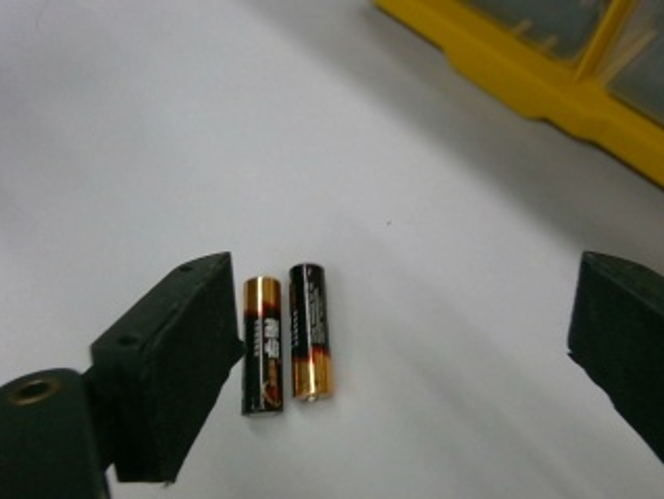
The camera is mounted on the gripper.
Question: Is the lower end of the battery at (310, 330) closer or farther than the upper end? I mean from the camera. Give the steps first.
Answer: Ends: lower (314, 400); upper (305, 264)
Axis, upper to lower (right, down, forward): x=0.08, y=0.89, z=-0.44
Result: Closer.

